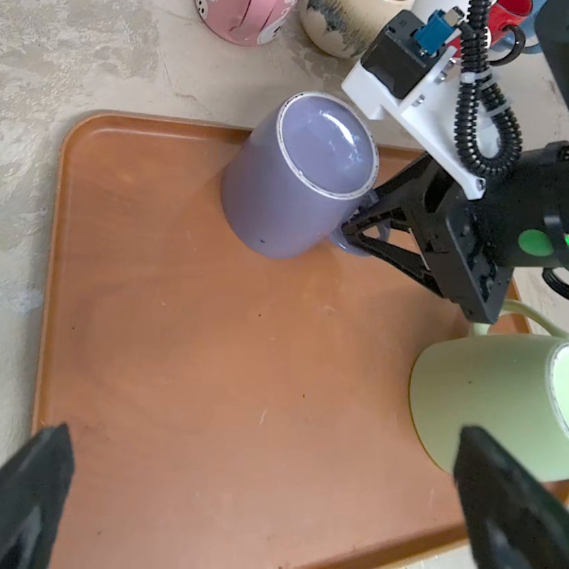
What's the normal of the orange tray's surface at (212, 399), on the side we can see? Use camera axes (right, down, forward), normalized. (0.43, -0.24, -0.87)
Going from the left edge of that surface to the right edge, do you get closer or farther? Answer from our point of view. farther
